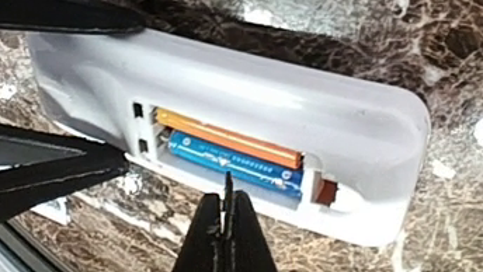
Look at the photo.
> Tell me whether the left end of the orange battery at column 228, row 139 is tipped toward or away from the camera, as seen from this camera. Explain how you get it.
Ends: left column 155, row 114; right column 302, row 161
Axis, right to left (right, down, forward): (-0.89, -0.28, 0.36)
Result: away
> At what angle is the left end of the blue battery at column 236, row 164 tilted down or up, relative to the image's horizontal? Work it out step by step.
Ends: left column 168, row 140; right column 303, row 186
Result: up by 19 degrees
